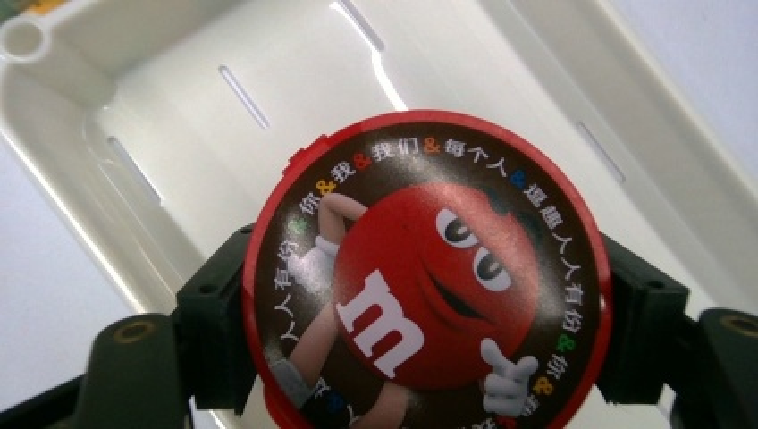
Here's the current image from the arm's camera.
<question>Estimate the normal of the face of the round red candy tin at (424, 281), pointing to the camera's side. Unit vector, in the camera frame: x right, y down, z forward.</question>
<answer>[-0.03, -0.09, -1.00]</answer>
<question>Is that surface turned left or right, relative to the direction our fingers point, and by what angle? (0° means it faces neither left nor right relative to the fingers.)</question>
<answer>left by 2 deg</answer>
